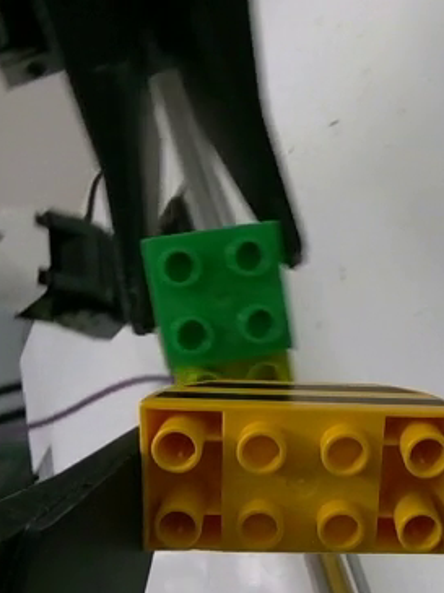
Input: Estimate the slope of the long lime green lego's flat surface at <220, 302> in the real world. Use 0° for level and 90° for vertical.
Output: 60°.
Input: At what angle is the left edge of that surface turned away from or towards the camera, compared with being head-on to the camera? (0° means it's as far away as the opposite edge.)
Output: 1° away.
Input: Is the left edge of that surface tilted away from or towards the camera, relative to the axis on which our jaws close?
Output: Towards.
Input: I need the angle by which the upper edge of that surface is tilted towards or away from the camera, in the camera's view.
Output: 2° towards.
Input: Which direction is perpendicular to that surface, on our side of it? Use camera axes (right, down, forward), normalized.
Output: (-0.02, 0.03, -1.00)
